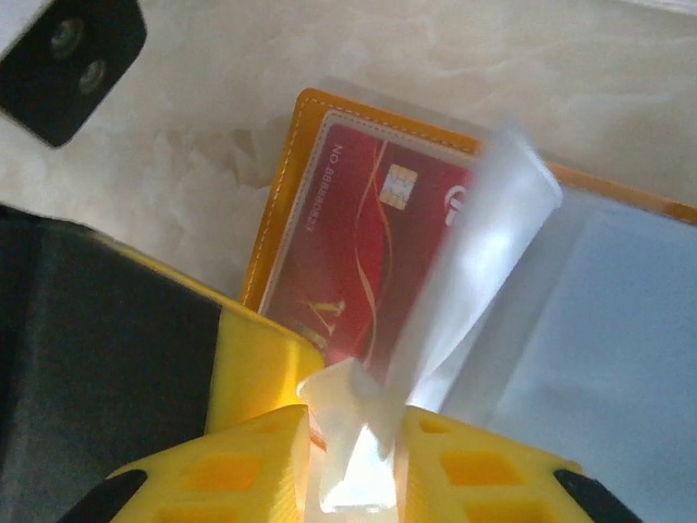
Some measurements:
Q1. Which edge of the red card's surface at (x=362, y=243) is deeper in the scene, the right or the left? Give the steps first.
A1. Normal (right, down, forward): (-0.46, -0.05, -0.89)
Result: the left edge

